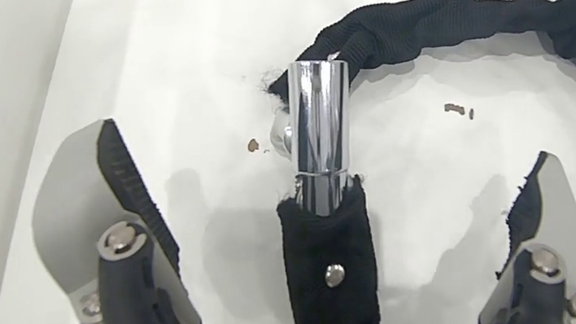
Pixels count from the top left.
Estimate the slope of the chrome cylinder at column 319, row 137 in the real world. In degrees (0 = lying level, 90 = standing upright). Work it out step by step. Ends: lower column 321, row 215; upper column 317, row 60
Axis, upper to lower (right, down, forward): [0.04, 0.98, 0.17]
Up: [-0.18, -0.23, -0.95]
Result: 24 degrees.
